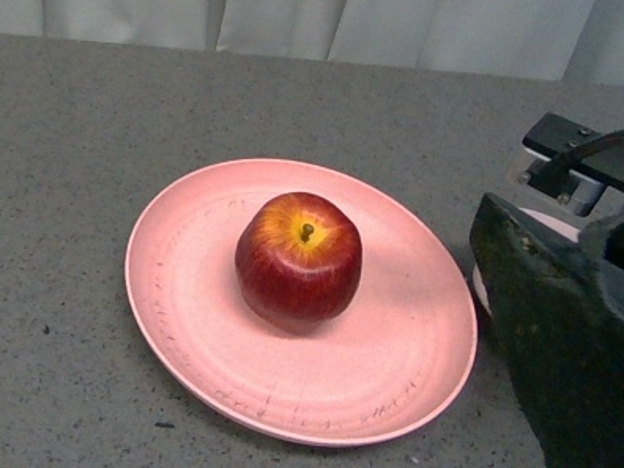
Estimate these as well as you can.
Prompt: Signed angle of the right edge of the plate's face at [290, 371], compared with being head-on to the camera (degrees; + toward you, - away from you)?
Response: -13

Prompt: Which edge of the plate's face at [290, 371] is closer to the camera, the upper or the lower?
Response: The lower edge.

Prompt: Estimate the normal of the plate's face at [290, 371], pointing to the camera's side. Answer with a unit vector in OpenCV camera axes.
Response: x=0.21, y=-0.66, z=-0.72

